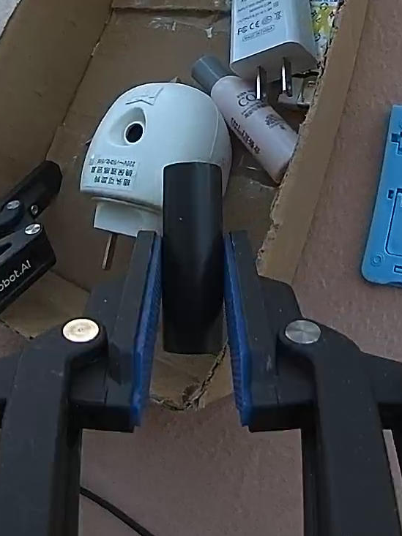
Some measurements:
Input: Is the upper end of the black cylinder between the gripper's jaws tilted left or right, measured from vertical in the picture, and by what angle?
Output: 0°
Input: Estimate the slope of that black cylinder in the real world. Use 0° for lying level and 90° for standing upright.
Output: 10°
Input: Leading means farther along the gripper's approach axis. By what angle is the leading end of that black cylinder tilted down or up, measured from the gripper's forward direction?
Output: 63° up
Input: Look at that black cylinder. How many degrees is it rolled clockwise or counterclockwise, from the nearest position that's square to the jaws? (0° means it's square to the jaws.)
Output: 1° counterclockwise
